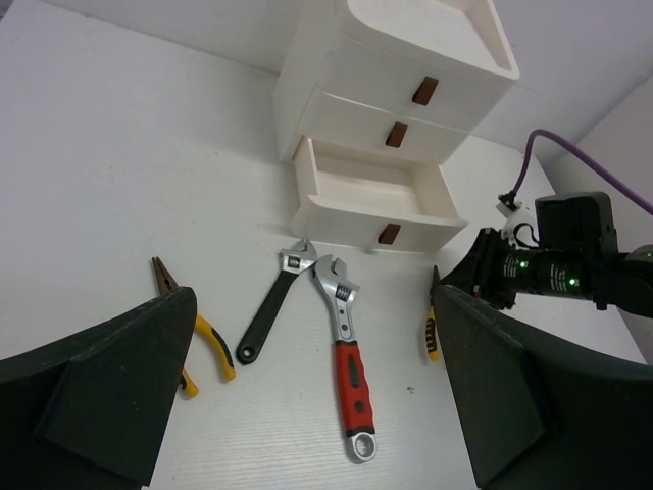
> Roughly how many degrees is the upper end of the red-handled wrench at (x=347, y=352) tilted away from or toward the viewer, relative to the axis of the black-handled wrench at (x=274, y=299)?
10° toward the viewer
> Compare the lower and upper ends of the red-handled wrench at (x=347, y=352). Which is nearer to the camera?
the lower end
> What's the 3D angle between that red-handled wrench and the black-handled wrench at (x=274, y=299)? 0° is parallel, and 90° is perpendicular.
28°
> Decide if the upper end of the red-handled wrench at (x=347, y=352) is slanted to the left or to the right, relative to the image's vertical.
to the left
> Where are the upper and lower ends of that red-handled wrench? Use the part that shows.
(x=331, y=254) and (x=364, y=462)
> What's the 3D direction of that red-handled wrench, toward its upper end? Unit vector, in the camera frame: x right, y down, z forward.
x=-0.13, y=-0.83, z=0.54
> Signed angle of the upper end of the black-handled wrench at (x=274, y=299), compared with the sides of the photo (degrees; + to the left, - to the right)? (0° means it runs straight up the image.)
-27
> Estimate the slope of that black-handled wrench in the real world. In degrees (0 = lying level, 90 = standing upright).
0°
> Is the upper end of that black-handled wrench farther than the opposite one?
yes
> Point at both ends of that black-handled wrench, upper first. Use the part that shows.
(x=306, y=239) and (x=241, y=363)
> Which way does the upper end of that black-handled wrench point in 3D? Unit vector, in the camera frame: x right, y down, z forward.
x=0.32, y=-0.69, z=0.65
